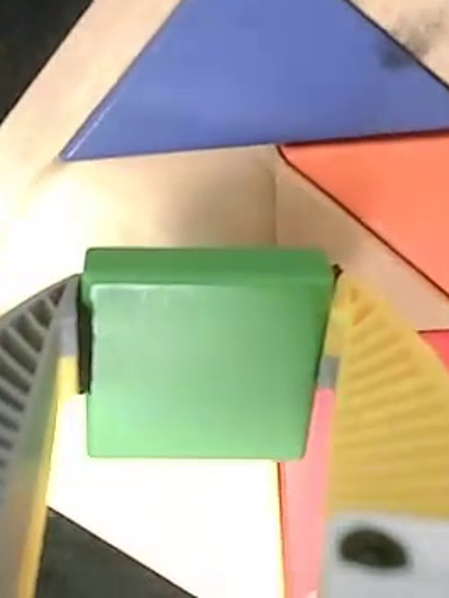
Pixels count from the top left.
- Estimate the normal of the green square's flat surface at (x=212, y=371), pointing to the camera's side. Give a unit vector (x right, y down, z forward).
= [0.08, 0.53, -0.84]
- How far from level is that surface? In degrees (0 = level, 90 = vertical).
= 4°
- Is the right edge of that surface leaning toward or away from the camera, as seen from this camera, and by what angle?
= 4° away
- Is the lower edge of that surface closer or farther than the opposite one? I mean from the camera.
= farther
